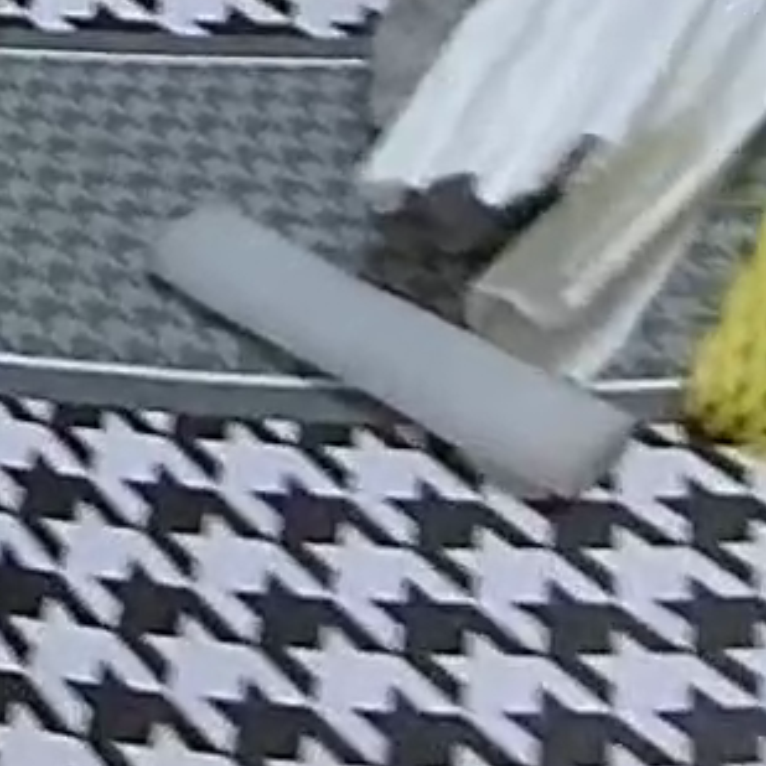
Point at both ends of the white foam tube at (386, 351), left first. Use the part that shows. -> (164, 227) and (611, 465)
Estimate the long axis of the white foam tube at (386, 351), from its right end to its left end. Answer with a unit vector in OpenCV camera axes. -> (-0.79, -0.46, 0.41)
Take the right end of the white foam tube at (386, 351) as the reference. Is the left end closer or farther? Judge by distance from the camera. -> farther
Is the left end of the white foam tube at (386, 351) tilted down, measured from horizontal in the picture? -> nope
